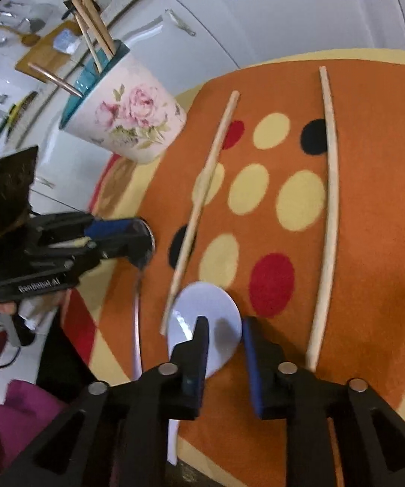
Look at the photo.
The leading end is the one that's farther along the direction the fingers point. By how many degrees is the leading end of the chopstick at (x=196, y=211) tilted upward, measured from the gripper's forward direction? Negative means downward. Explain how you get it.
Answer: Ends: upper (x=236, y=91); lower (x=163, y=335)
Axis, lower to upper (right, down, forward): (0.25, -0.94, 0.21)
Fingers: (0.08, -0.16, 0.98)
Result: 67
